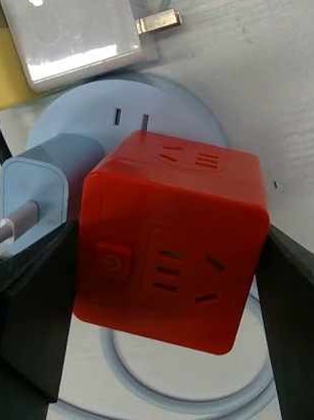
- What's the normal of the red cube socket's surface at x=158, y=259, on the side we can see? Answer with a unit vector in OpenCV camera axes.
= (-0.16, 0.37, -0.92)
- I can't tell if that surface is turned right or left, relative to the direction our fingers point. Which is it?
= Left
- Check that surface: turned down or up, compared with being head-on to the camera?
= Down
